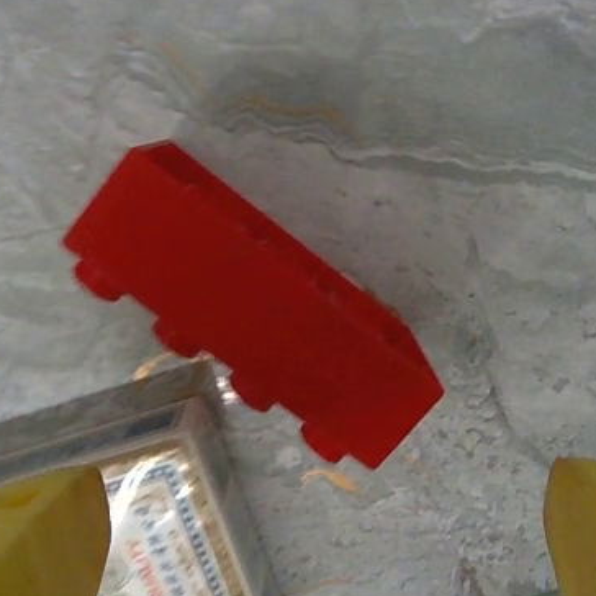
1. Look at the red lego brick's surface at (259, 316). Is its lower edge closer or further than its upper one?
Further
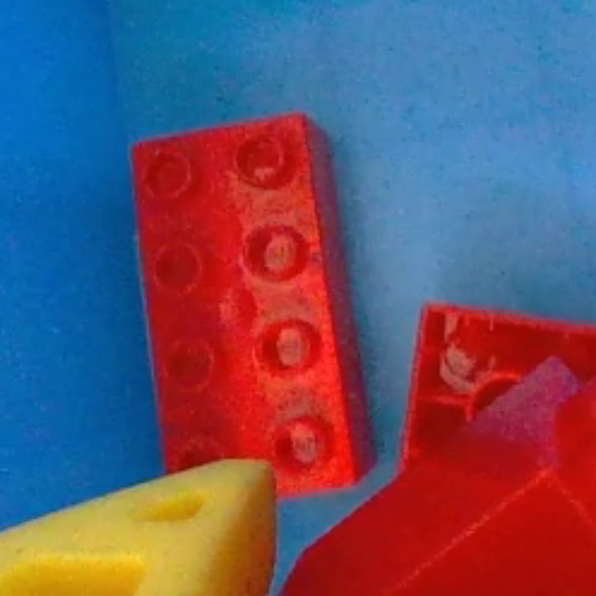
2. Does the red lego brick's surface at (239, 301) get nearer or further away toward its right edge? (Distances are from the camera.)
Nearer
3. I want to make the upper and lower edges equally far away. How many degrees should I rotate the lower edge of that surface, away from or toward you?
Turn it 1 deg away from me
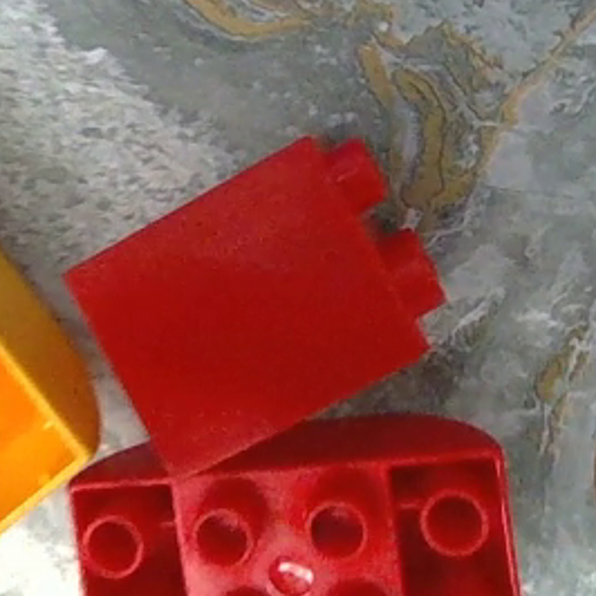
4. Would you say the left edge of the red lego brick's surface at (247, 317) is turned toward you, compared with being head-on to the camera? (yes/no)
No
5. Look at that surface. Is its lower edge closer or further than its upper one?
Further
